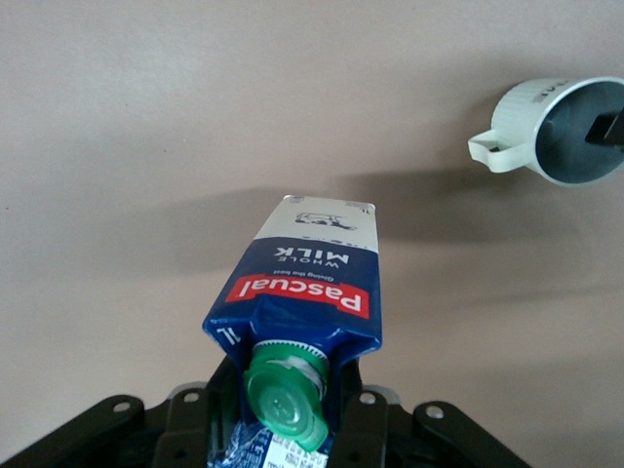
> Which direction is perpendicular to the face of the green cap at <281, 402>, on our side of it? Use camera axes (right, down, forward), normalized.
(-0.36, 0.22, -0.91)
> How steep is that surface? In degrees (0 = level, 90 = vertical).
20 deg
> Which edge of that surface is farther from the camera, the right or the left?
Left
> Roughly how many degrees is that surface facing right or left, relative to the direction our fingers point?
Left by 21 deg
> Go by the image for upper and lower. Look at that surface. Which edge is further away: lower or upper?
Lower
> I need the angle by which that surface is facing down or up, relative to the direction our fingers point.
Down by 9 deg
